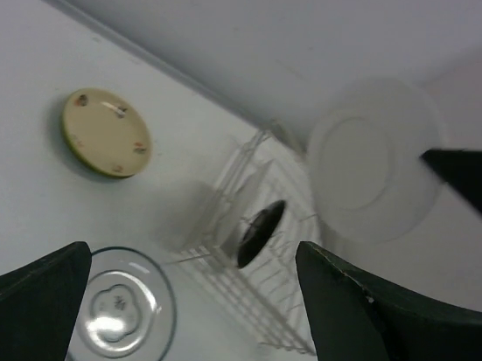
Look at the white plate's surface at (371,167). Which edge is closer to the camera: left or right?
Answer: The right edge
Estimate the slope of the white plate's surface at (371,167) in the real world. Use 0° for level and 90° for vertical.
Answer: 85°
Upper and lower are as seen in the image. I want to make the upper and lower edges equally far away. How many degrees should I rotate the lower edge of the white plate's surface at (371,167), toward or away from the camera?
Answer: Turn it 3° away from the camera
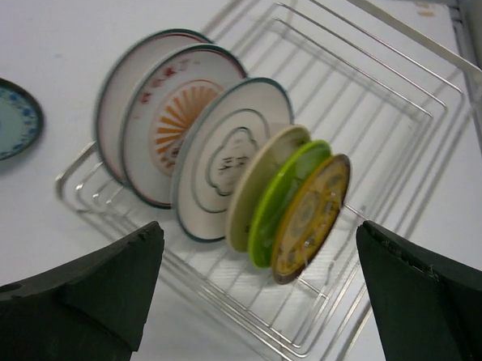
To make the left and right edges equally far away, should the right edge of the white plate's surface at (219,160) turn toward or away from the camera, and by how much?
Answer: Turn it 49° toward the camera
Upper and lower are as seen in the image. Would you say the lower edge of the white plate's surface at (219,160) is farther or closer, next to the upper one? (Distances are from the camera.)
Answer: Farther
